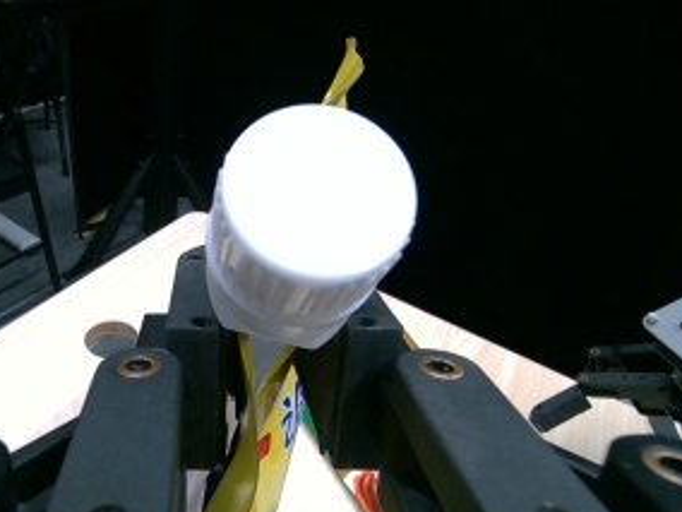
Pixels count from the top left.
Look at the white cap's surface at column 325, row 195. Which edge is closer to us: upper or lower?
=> Lower
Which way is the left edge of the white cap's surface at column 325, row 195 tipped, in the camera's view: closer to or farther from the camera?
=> Closer
